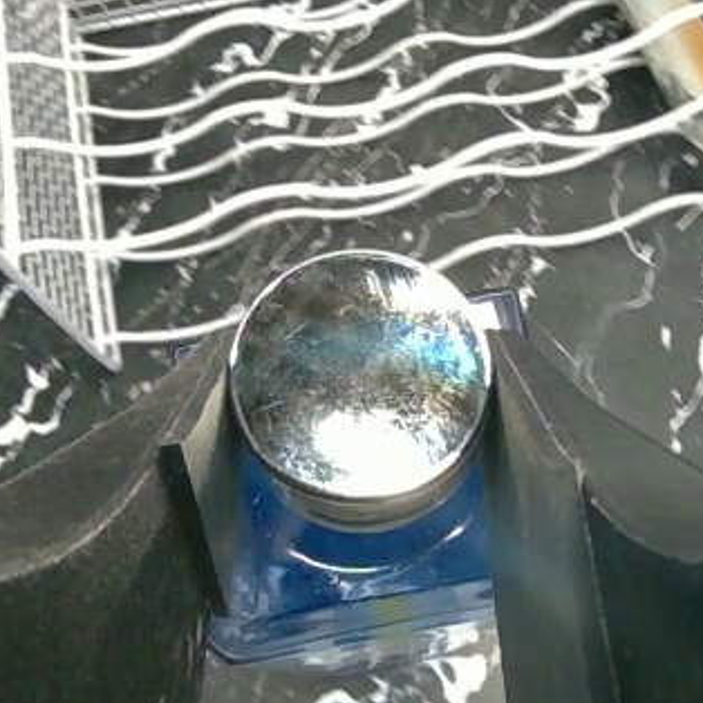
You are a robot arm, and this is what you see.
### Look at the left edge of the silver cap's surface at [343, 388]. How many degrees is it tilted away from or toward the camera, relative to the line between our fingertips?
2 degrees toward the camera.

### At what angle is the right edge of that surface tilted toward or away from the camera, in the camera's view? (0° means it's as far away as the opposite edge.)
1 degree away from the camera.

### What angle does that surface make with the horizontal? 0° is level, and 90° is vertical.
3 degrees.

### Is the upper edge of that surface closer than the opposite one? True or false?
False.

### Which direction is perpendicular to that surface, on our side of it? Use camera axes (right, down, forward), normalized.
x=0.02, y=-0.30, z=-0.95

